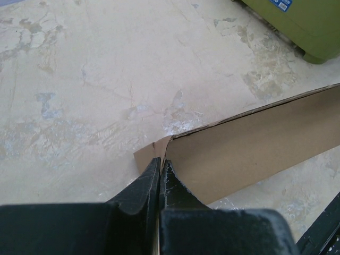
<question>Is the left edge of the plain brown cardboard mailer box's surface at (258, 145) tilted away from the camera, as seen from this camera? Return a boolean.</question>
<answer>false</answer>
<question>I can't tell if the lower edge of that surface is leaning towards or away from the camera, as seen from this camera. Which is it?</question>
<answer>towards the camera</answer>
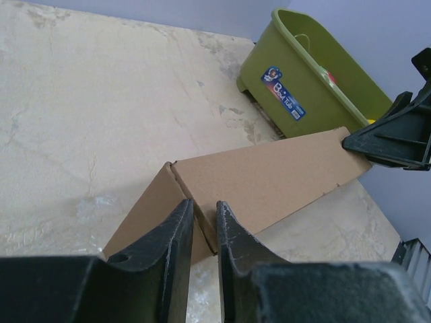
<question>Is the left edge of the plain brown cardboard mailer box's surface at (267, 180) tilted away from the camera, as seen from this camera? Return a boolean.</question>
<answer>false</answer>
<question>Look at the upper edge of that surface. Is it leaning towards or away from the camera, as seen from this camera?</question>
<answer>away from the camera</answer>
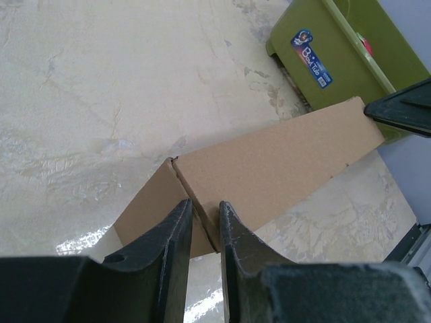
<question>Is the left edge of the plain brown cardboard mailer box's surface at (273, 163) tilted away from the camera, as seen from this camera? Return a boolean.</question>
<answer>false</answer>
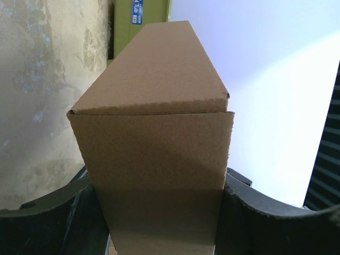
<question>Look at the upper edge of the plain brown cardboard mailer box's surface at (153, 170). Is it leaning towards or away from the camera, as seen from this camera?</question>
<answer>towards the camera</answer>
